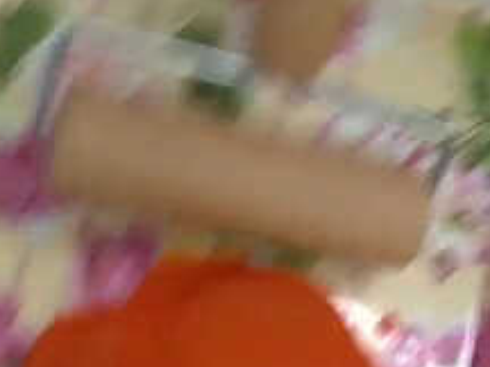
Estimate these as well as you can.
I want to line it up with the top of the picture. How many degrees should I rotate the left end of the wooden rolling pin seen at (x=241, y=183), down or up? turn it down by 13°
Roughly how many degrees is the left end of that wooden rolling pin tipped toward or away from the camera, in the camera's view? toward the camera by 10°
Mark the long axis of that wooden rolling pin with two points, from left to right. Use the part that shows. (x=51, y=138) and (x=428, y=228)
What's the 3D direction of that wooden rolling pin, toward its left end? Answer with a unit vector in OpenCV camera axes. x=-0.96, y=-0.23, z=-0.18
